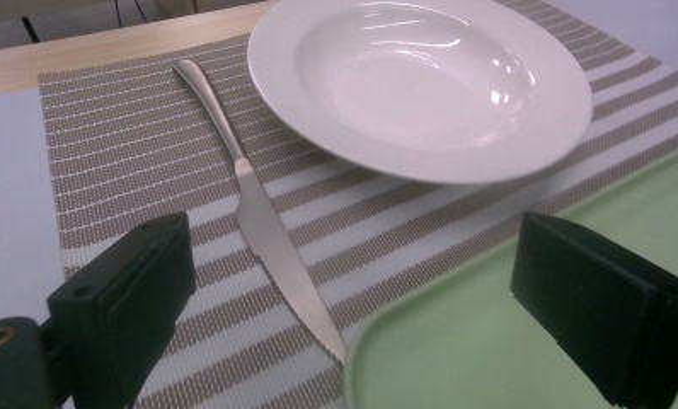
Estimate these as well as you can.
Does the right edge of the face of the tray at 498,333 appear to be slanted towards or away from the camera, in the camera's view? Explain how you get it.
Normal (right, down, forward): [0.13, -0.56, -0.82]
Result: Away from the camera.
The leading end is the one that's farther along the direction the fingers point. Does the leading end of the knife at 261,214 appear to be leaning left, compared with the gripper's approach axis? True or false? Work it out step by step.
Ends: upper 190,56; lower 331,366
Axis, lower to upper (right, down, forward): [-0.45, -0.77, 0.45]
Fingers: [-0.06, -0.30, 0.95]
Result: True.
